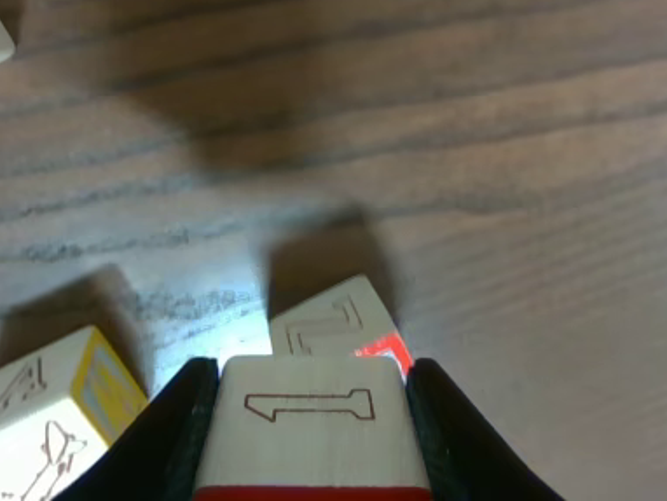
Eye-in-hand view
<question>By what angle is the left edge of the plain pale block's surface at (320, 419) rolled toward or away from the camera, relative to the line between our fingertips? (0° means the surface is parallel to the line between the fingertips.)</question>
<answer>1° toward</answer>
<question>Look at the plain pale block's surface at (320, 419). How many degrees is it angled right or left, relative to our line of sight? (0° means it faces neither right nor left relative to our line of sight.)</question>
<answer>4° right</answer>
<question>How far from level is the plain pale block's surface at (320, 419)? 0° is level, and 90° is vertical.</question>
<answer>86°</answer>
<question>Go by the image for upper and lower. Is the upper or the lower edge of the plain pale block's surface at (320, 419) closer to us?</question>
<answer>Lower</answer>
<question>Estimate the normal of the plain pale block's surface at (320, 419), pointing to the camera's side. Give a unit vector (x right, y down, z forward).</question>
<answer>[0.05, -0.89, -0.45]</answer>
